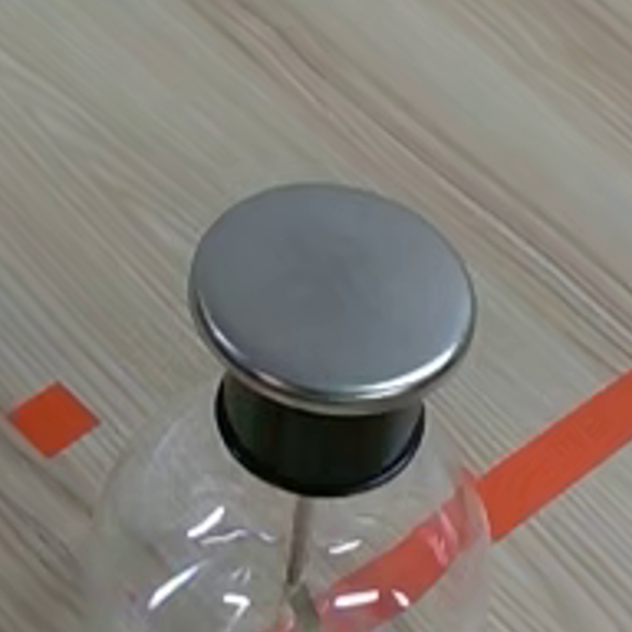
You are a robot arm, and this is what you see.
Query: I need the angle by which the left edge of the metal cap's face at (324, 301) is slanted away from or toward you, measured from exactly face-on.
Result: 7 deg toward me
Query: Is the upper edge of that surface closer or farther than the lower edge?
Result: Farther
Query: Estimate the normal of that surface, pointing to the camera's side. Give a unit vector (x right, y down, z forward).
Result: [0.09, -0.64, -0.76]
